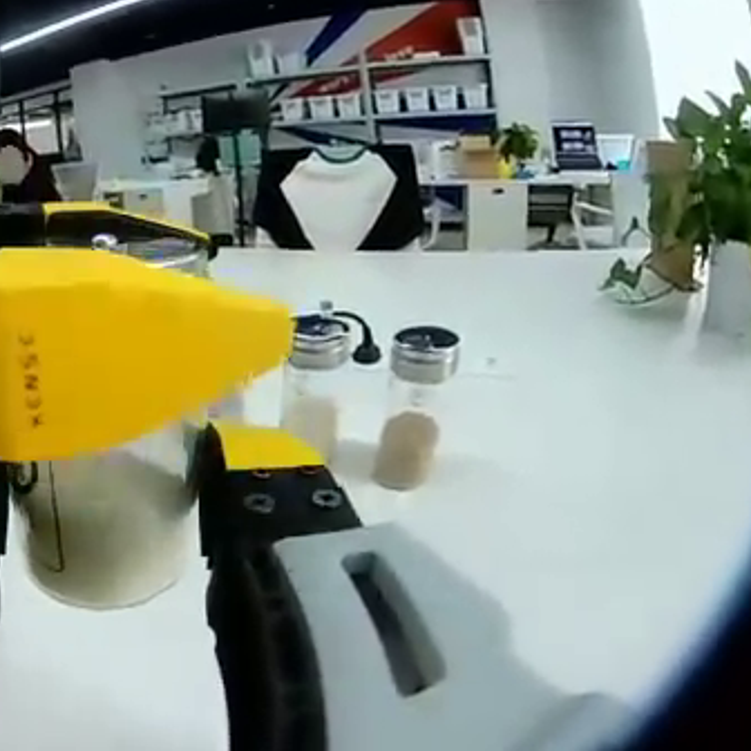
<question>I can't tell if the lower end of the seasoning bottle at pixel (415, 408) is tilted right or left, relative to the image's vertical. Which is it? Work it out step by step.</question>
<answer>Ends: lower (395, 489); upper (429, 326)
Result: Left.</answer>
